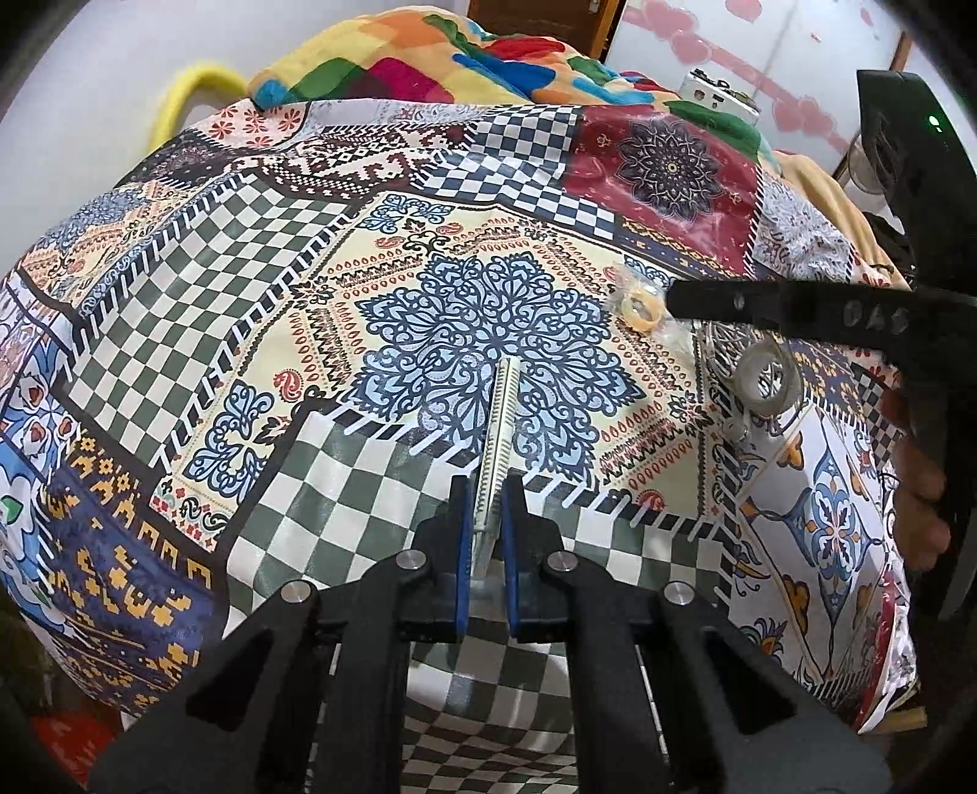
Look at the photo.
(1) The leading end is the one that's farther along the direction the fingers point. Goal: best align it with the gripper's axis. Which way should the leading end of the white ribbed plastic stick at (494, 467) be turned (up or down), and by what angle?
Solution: turn it 41° down
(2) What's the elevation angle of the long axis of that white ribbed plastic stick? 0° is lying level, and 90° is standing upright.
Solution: 1°
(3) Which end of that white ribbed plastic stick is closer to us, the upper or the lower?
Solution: lower
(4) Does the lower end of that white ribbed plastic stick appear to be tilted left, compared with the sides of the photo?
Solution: yes
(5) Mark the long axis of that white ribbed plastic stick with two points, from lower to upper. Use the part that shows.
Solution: (476, 578) and (511, 356)
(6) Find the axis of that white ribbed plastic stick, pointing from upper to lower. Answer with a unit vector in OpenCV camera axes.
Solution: x=-0.15, y=0.83, z=-0.54
